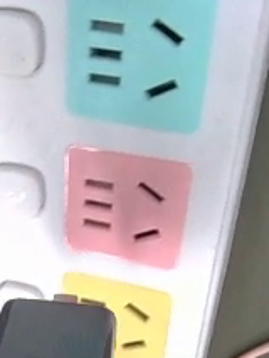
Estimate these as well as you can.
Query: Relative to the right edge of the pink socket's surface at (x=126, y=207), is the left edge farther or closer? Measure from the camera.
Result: Farther.
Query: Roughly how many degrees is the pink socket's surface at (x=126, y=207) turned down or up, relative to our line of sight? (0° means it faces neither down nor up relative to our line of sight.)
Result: 30 deg down.
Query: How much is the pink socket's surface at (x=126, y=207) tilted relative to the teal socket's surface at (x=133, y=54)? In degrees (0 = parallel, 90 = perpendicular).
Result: 1 deg.
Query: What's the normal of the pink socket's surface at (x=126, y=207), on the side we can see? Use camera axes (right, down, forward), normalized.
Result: [-0.22, 0.46, -0.86]
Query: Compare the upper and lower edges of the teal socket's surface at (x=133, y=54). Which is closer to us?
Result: The upper edge.
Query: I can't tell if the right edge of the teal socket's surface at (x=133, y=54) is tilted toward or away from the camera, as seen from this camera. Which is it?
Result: Toward the camera.
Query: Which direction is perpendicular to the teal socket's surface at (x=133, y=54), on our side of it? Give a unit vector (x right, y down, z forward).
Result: [-0.23, 0.47, -0.85]
